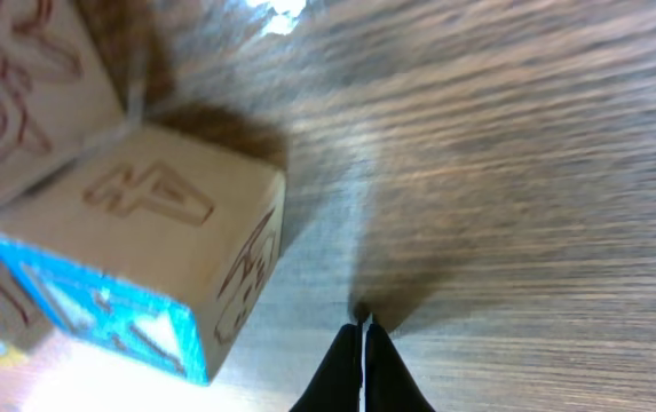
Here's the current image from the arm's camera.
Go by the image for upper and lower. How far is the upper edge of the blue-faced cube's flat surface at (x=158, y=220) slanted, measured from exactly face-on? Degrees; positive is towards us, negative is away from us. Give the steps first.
Normal (right, down, forward): [0.15, -0.70, -0.70]
Result: -43
